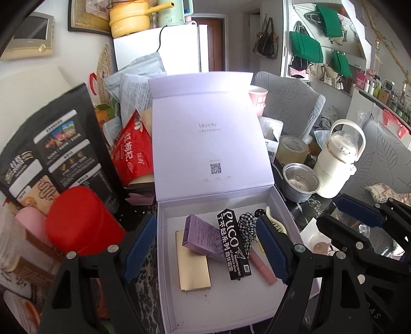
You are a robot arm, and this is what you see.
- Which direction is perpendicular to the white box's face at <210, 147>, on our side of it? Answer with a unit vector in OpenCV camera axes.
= (0.07, -0.25, -0.97)
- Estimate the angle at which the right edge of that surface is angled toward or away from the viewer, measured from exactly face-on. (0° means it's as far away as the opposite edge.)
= 6 deg away
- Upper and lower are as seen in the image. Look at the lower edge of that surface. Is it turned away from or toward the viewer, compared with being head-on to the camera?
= Toward
